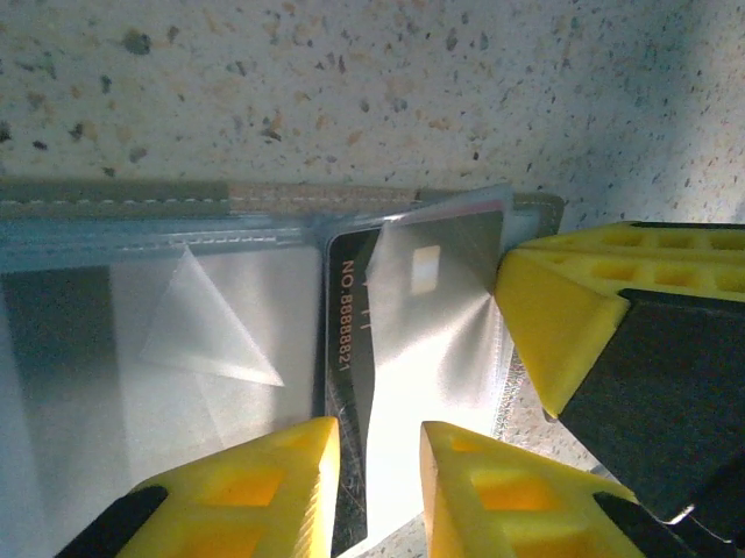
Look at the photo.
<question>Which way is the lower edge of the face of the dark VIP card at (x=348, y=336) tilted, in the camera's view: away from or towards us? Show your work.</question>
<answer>Normal (right, down, forward): (0.58, 0.31, -0.76)
Result: Away</answer>
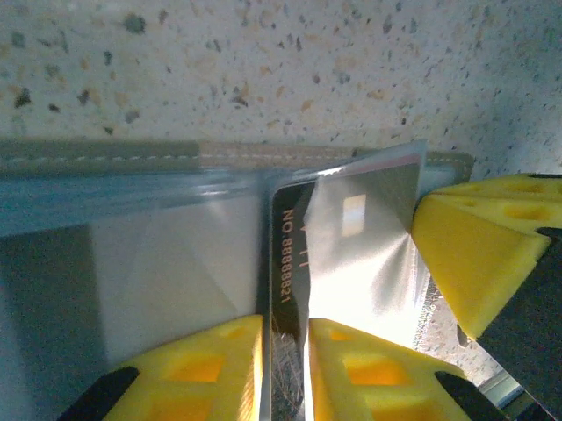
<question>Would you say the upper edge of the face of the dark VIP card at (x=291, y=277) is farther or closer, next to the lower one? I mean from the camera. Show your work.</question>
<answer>Normal (right, down, forward): (0.65, 0.22, -0.73)
Result: Closer</answer>
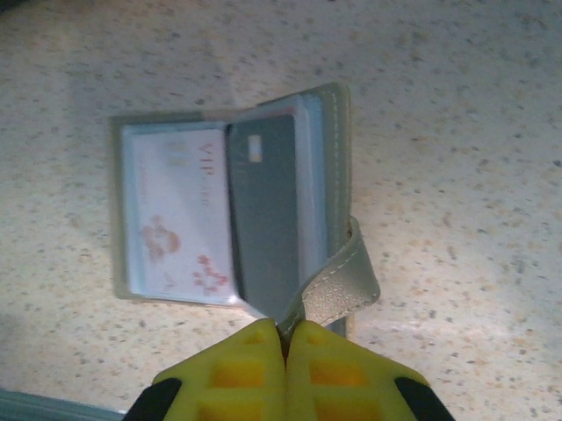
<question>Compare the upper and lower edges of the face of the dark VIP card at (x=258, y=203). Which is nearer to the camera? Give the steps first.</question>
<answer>Normal (right, down, forward): (-0.70, 0.14, -0.70)
Result: Upper</answer>
